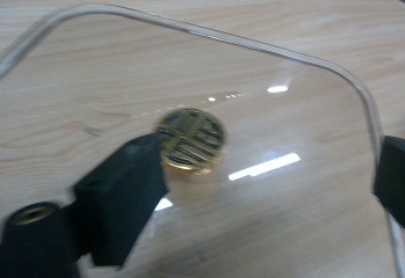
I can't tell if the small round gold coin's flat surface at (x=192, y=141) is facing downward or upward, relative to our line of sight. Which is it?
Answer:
Upward
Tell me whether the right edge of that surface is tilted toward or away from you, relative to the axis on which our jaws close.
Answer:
Away from me
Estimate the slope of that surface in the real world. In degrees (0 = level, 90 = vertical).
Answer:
1 degree
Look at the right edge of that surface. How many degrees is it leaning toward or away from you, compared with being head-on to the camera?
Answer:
2 degrees away from me
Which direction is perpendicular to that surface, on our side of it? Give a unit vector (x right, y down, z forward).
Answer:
x=0.06, y=-0.53, z=-0.85
